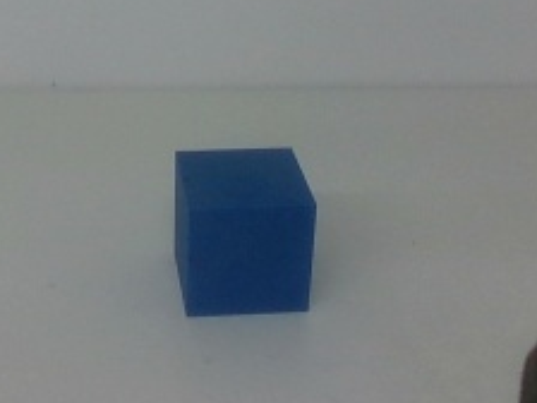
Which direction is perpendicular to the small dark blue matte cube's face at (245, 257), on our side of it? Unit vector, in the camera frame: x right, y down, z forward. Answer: [0.15, 0.58, -0.80]
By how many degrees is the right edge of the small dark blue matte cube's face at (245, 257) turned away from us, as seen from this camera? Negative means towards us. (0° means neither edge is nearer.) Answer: 9
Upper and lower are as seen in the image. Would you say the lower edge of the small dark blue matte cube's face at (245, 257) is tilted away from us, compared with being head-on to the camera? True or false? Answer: true
